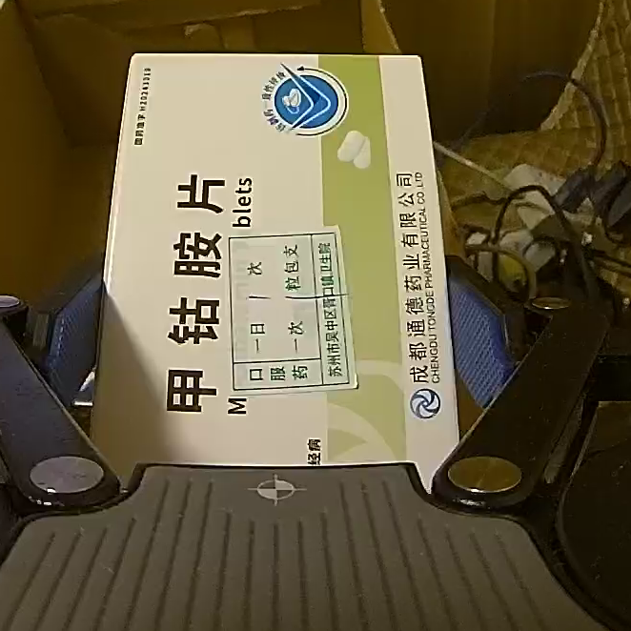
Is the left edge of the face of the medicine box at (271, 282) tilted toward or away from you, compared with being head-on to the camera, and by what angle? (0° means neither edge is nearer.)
0°

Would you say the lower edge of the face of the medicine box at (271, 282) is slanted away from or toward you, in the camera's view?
toward

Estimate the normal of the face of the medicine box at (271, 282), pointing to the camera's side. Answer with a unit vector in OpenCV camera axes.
x=0.05, y=-0.27, z=-0.96

